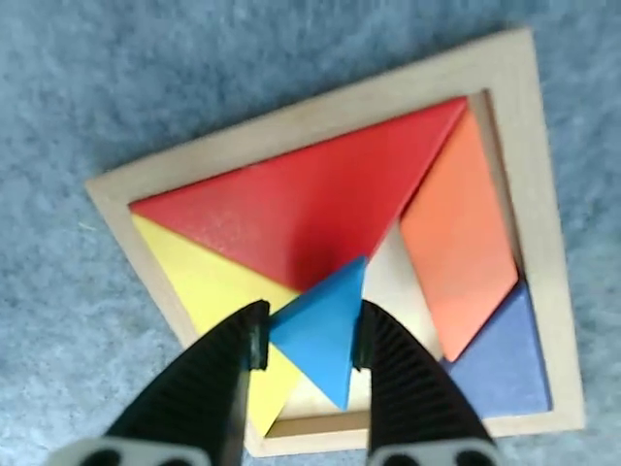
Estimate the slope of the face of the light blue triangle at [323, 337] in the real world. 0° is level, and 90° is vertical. 11 degrees.
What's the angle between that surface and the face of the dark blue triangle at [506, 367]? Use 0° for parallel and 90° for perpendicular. 11 degrees.
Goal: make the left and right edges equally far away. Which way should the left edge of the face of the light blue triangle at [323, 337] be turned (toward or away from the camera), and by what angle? Turn it 1 degree toward the camera.
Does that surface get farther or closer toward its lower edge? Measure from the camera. Farther.
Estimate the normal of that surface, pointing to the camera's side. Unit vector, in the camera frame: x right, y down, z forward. (-0.05, 0.34, -0.94)
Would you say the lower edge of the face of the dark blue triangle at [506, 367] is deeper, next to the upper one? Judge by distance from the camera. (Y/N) Y
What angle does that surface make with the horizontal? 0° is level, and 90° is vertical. 1 degree.
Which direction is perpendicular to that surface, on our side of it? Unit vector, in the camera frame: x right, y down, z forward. (-0.17, 0.46, -0.87)
